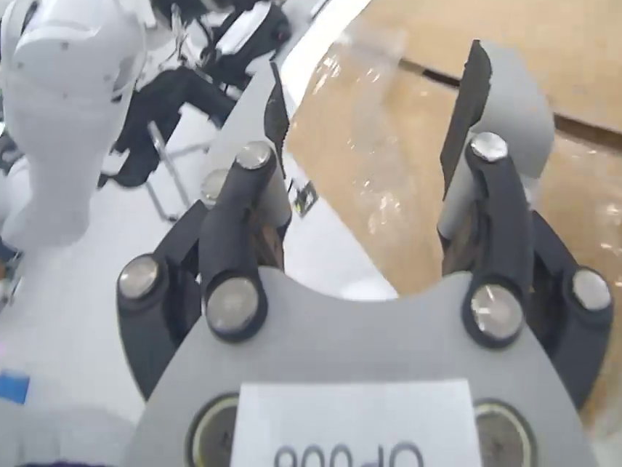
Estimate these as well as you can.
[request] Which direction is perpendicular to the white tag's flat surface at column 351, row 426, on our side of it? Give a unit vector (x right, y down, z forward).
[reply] x=-0.11, y=-0.48, z=-0.87
